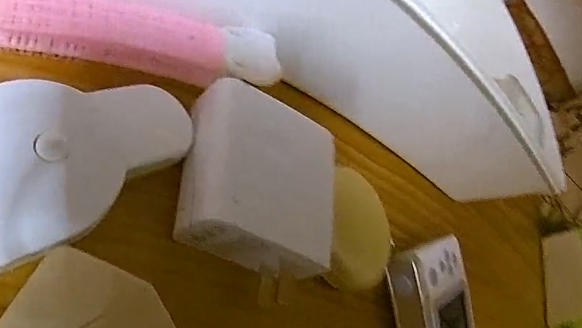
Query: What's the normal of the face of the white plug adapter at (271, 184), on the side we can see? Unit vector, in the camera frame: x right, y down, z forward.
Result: x=0.65, y=-0.33, z=-0.69
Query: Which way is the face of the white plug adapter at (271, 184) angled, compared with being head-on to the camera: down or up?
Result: up
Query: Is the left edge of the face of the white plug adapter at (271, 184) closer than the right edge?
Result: yep
